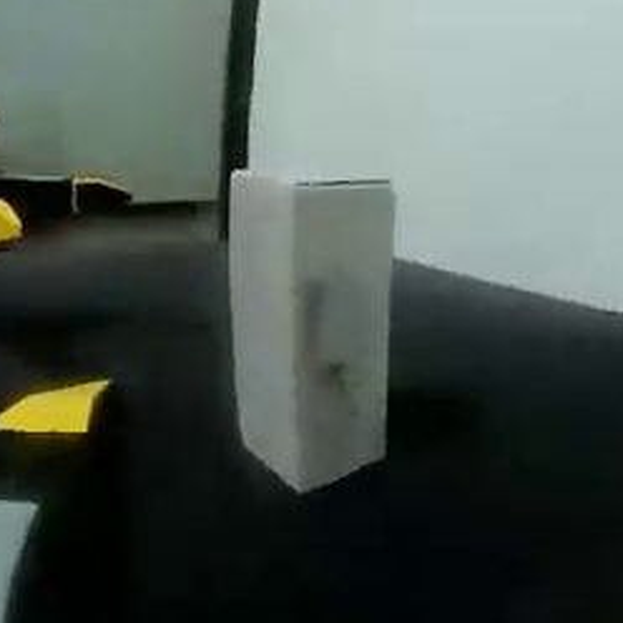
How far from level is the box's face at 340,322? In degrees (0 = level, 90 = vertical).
88°
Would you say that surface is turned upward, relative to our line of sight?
No
